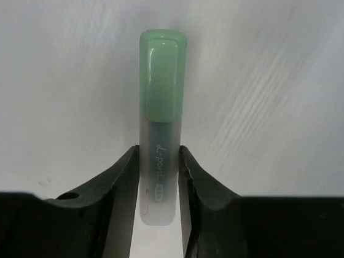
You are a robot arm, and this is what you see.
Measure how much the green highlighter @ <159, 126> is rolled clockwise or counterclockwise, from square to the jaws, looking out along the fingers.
Clockwise by 2 degrees.
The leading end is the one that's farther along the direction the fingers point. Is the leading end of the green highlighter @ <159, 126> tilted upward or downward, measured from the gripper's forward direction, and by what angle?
Upward by 59 degrees.
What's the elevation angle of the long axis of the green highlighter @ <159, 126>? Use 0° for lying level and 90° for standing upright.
3 degrees.
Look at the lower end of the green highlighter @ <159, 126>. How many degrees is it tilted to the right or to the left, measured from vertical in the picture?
To the left by 1 degree.
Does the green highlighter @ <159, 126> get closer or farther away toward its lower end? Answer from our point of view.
Farther away.
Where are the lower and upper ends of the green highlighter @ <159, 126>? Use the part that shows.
<157, 224> and <161, 29>
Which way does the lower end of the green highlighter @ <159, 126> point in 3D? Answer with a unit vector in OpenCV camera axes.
[-0.04, 0.93, 0.36]
